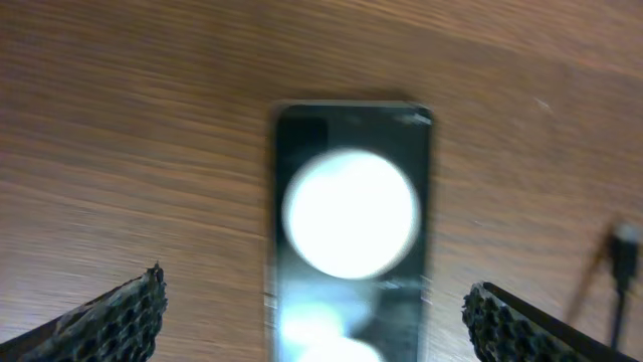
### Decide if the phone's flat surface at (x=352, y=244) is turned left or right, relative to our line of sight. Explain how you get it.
Normal (right, down, forward): (0.10, 0.08, -0.99)
Result: right

